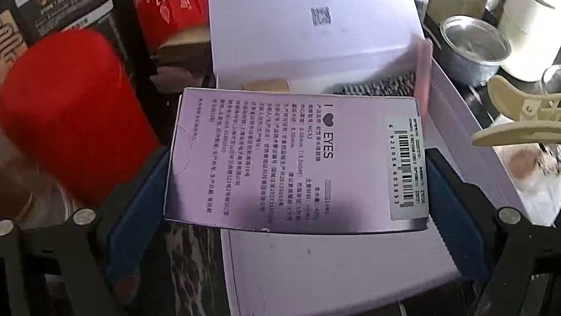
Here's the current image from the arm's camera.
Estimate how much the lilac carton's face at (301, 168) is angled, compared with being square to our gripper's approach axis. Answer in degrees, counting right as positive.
0
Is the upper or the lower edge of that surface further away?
upper
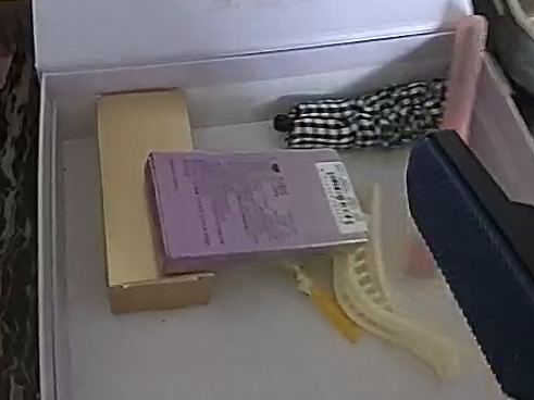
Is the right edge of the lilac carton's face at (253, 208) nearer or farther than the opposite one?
farther
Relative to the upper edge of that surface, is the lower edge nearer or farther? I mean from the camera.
nearer
